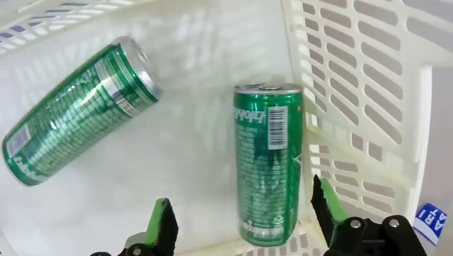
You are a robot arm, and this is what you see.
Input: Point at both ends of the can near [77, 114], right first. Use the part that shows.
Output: [147, 59] and [14, 175]
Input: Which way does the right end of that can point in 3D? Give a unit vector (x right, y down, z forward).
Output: (0.83, -0.56, -0.02)
